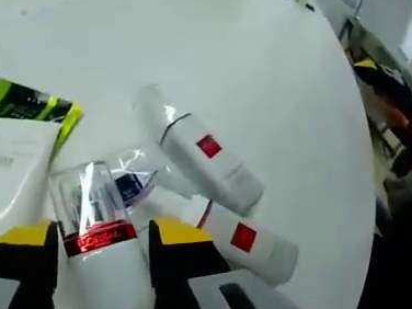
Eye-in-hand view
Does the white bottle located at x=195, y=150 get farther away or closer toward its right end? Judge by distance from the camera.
Closer
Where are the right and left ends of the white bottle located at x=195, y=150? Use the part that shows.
x=251, y=207 and x=135, y=94
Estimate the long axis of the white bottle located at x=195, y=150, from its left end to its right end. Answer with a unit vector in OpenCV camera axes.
(0.71, 0.67, -0.23)
